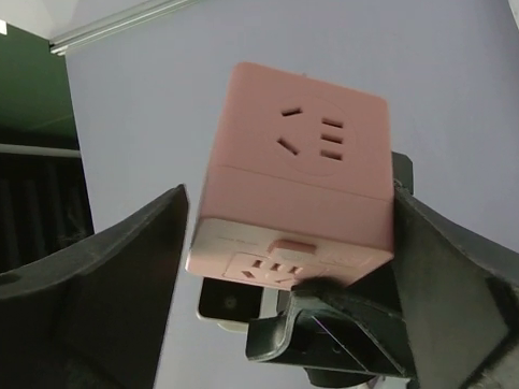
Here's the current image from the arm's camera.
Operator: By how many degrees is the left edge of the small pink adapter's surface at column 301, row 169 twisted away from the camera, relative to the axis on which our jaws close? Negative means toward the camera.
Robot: -15
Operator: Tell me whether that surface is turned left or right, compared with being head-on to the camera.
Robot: right
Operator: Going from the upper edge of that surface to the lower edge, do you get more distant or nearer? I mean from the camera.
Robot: nearer
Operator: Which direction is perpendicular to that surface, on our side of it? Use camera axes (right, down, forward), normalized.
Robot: x=0.19, y=-0.37, z=-0.91
